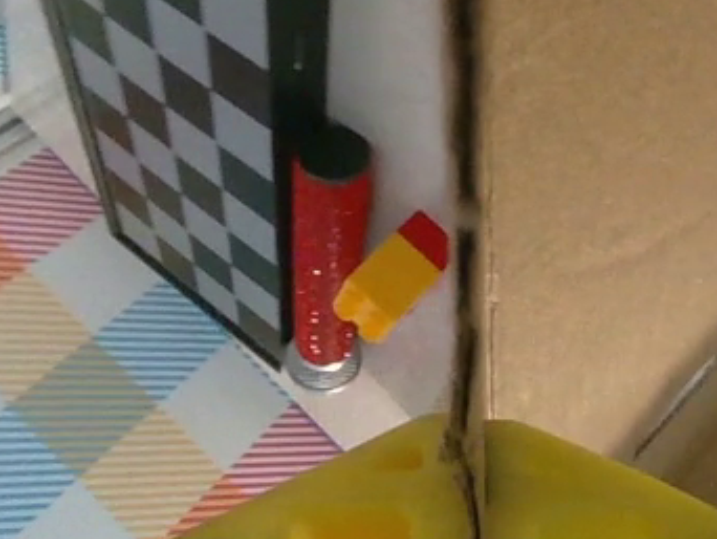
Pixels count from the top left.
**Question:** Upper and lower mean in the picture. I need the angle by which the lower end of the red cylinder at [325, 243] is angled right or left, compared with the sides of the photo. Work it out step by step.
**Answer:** Ends: lower [312, 365]; upper [337, 124]
Result: left by 6 deg

